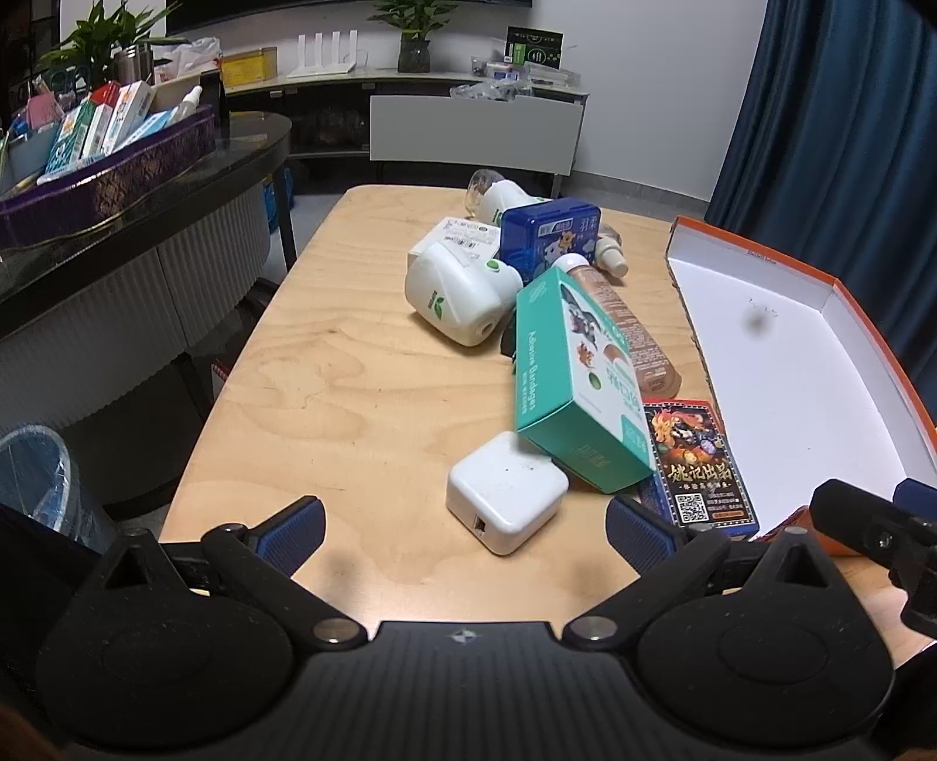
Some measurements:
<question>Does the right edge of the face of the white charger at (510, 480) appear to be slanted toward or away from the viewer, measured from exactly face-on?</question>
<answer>Away</answer>
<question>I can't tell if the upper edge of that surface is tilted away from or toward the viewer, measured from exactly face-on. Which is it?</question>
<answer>Away</answer>
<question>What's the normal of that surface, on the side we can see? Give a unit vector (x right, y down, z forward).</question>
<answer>x=0.09, y=-0.69, z=-0.72</answer>
